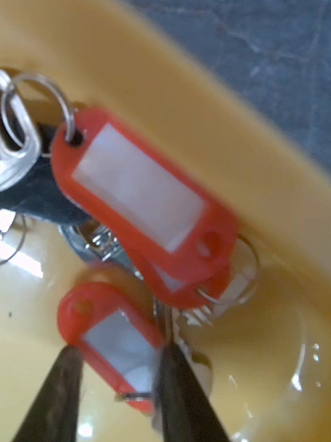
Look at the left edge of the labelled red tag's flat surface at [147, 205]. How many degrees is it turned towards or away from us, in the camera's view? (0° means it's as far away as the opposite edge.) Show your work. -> Normal (right, down, forward): (0.24, 0.11, -0.96)
Result: 11 deg towards
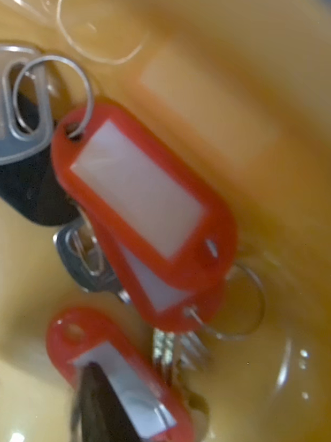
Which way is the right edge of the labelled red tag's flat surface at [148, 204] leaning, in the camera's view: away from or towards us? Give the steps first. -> Normal (right, down, forward): (0.31, 0.18, -0.94)
Result: away
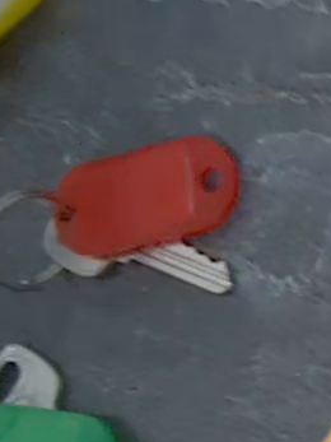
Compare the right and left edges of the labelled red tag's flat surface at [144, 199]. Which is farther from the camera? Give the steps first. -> Normal (right, down, forward): (-0.66, -0.24, -0.71)
Result: left
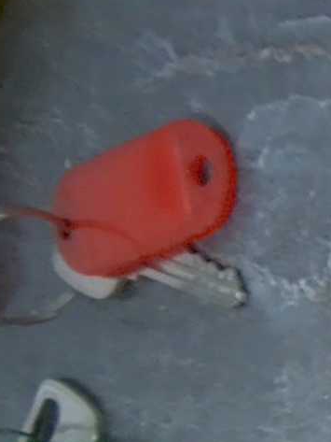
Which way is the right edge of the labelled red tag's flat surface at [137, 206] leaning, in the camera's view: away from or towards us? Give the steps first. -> Normal (right, down, forward): (-0.83, -0.11, -0.55)
Result: towards
